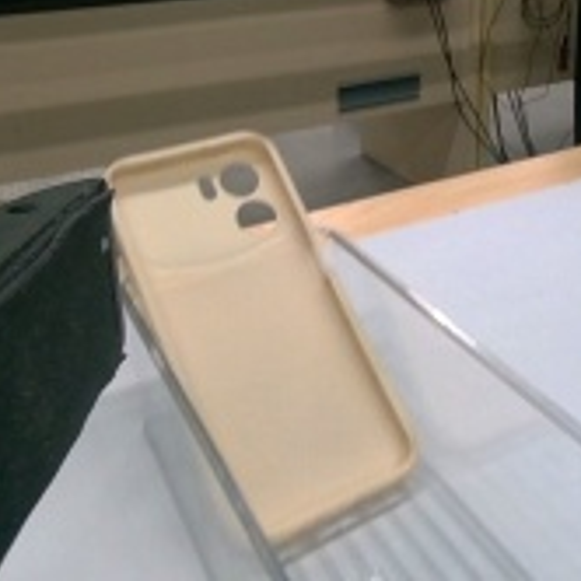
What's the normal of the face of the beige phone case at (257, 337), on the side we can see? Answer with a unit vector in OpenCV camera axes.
x=0.17, y=-0.41, z=-0.90
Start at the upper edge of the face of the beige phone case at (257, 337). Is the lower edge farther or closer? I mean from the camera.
closer
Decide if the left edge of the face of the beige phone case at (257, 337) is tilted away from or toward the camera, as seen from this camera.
toward
